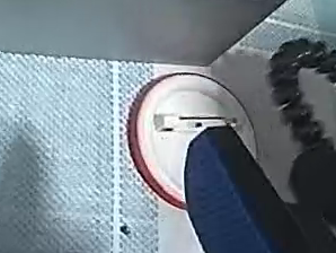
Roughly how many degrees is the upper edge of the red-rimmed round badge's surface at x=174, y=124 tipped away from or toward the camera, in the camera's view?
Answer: 24° away.
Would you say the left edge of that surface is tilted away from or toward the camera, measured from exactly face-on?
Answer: Toward.
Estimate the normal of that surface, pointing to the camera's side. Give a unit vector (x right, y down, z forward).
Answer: (0.48, -0.36, -0.80)
